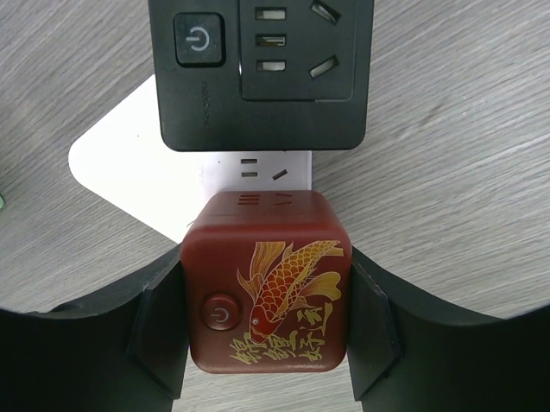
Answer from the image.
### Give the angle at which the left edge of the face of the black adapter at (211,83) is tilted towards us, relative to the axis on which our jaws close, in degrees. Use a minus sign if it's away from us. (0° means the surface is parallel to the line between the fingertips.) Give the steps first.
Normal (right, down, forward): x=-0.17, y=0.43, z=-0.89
Line between the fingertips: x=1.00, y=0.01, z=0.00
Result: -9

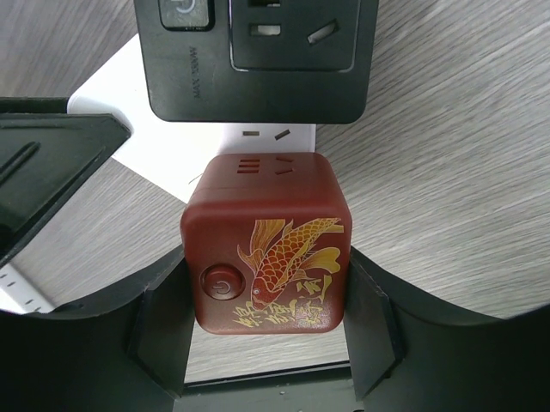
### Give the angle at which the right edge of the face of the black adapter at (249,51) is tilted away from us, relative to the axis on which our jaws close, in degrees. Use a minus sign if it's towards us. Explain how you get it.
Normal (right, down, forward): x=-0.06, y=0.52, z=-0.86
Line between the fingertips: x=1.00, y=0.01, z=0.00
Result: -3

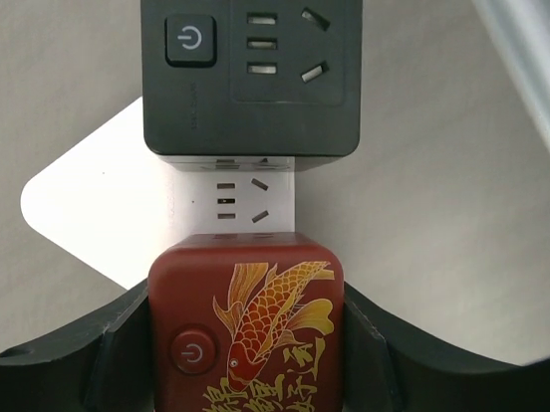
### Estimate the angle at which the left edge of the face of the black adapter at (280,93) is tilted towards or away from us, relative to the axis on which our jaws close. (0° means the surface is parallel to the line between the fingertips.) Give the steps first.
Normal (right, down, forward): x=0.12, y=0.04, z=-0.99
Line between the fingertips: x=1.00, y=0.01, z=0.05
Result: Towards us by 4°

